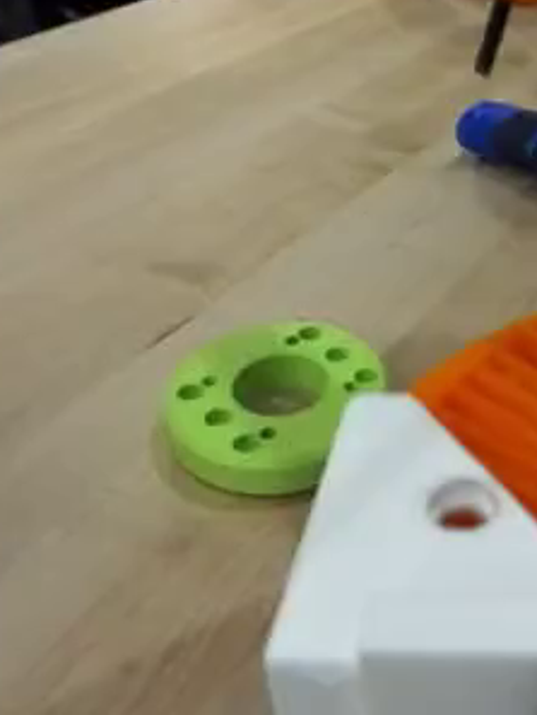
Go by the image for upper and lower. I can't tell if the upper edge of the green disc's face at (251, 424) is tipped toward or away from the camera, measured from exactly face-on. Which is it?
away
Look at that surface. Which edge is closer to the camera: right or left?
right
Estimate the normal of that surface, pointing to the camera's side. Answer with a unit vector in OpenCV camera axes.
x=-0.08, y=-0.76, z=-0.64
